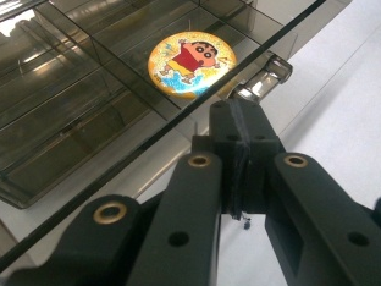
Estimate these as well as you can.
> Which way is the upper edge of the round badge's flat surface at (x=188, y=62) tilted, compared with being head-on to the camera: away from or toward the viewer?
away from the viewer
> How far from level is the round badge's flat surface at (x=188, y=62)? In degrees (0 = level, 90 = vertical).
3 degrees
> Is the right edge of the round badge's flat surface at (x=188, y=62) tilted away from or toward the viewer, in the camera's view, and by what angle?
4 degrees toward the viewer
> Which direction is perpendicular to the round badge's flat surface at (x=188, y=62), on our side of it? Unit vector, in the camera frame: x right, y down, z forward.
[-0.06, -0.47, -0.88]
